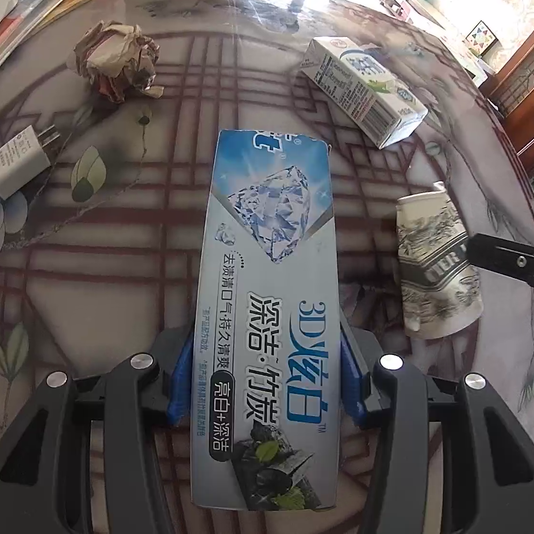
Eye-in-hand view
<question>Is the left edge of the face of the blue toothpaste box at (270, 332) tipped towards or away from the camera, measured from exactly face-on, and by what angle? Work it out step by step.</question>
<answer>Normal (right, down, forward): x=0.06, y=-0.29, z=-0.95
Result: 4° towards</answer>
